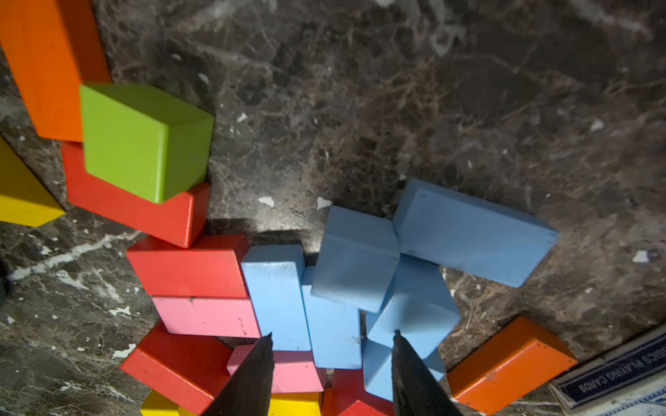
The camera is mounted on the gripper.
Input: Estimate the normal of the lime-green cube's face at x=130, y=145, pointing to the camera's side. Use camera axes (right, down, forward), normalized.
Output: x=-0.09, y=0.41, z=-0.91
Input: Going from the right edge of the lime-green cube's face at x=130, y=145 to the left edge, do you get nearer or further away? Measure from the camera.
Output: Further away
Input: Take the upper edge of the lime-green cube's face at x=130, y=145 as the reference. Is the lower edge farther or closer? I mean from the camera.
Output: Farther
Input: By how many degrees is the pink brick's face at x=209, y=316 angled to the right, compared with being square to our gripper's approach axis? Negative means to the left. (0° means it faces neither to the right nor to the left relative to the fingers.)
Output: -6
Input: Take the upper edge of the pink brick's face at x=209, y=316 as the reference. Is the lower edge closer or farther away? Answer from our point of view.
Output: Farther away
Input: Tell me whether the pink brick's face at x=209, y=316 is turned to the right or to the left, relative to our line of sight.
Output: To the left
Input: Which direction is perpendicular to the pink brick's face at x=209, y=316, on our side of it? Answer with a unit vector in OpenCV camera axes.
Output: x=-0.09, y=0.41, z=-0.91
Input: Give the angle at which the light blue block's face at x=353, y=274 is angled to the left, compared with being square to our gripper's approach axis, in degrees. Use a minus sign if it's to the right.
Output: 3
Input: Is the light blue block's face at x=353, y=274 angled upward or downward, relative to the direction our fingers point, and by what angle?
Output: 1° upward
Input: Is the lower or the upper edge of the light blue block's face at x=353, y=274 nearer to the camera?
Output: The upper edge
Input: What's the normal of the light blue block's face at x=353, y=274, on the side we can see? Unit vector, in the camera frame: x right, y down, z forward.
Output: x=-0.06, y=0.41, z=-0.91
